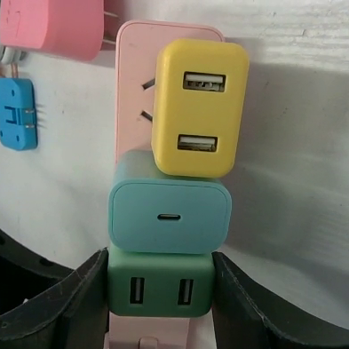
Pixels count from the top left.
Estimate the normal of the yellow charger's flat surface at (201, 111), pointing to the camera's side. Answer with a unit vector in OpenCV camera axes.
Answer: [0.02, 0.23, -0.97]
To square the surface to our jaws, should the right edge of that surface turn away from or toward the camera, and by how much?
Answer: 0°.
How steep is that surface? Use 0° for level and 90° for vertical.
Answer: 48°.
